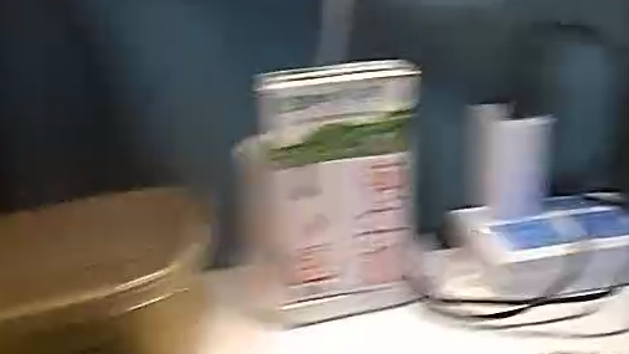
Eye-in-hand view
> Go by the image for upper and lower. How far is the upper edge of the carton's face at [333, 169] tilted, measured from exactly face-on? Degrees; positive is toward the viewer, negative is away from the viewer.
16
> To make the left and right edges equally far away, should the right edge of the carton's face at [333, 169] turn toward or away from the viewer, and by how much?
turn it 6° toward the viewer
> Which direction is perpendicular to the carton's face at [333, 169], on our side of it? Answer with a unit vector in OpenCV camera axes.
(0.07, 0.28, -0.96)
